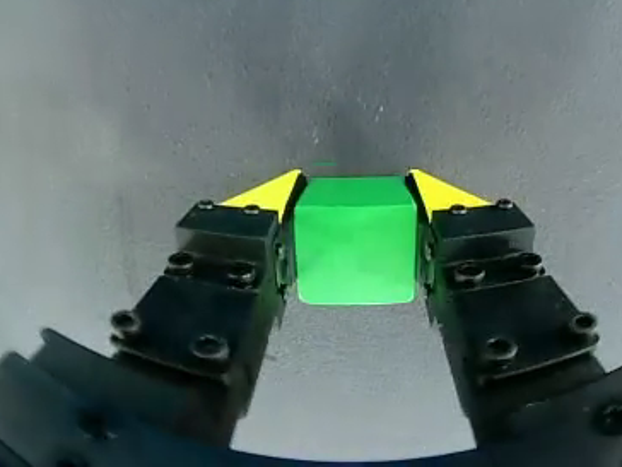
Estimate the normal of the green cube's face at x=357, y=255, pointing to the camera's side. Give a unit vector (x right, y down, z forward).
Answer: (-0.12, 0.42, -0.90)
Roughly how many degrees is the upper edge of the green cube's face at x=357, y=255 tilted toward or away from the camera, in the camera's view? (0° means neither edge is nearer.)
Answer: toward the camera by 28 deg
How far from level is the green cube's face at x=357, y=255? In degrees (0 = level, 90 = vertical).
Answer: 2 deg
